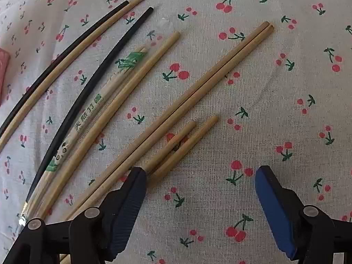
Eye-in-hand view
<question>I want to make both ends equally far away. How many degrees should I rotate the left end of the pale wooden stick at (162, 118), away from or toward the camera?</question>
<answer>turn it toward the camera by 7 degrees</answer>
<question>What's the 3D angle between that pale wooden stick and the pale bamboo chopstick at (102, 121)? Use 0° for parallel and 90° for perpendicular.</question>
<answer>6 degrees</answer>
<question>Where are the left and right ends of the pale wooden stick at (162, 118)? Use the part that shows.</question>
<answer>(63, 219) and (268, 22)</answer>
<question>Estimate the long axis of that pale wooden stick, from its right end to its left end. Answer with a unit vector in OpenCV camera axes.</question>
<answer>x=-0.72, y=0.69, z=0.08</answer>
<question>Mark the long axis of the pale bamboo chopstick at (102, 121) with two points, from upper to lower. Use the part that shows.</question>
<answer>(179, 32) and (39, 218)</answer>
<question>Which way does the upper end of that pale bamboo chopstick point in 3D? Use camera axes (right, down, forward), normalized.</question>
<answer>x=0.65, y=-0.76, z=-0.07</answer>
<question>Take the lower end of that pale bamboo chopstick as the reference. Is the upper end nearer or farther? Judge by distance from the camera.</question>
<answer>nearer</answer>
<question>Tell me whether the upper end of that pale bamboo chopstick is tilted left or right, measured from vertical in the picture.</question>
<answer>right</answer>
